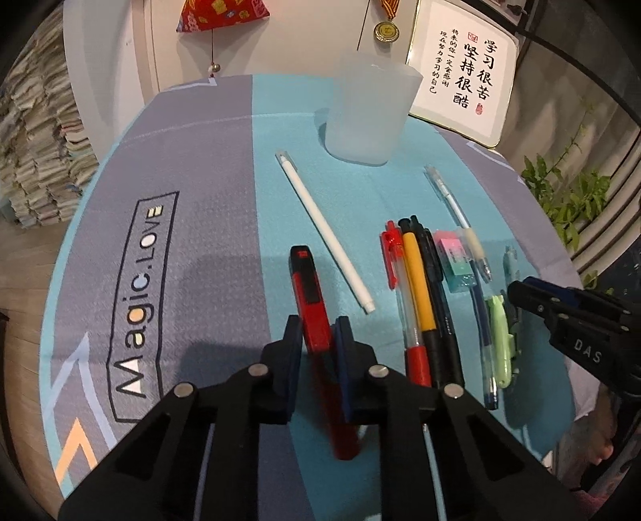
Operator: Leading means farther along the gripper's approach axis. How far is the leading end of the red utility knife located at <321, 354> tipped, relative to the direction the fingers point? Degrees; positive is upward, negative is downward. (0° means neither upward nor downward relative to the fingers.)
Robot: 46
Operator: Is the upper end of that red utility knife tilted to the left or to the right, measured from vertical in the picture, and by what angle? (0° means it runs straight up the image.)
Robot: 13 degrees to the left.
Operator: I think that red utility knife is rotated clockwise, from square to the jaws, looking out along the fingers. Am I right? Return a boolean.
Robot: False
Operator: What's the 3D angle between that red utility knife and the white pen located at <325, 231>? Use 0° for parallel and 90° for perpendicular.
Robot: 13 degrees.
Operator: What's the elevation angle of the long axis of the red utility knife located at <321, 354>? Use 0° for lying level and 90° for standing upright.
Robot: 0 degrees.
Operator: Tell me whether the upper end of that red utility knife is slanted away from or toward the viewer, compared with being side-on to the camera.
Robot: Away from the viewer.
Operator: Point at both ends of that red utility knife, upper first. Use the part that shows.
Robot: <298, 245> and <346, 460>
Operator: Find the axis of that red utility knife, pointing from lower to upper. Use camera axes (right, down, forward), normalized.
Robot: x=-0.21, y=-0.86, z=0.47
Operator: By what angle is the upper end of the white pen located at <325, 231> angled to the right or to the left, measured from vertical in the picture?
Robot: 30 degrees to the left.
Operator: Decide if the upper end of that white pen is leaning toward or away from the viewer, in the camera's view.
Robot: Away from the viewer.
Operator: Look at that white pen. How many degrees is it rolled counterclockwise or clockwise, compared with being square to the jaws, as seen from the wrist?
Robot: 33 degrees counterclockwise.
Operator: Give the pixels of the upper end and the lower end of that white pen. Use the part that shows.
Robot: <277, 151> and <371, 312>
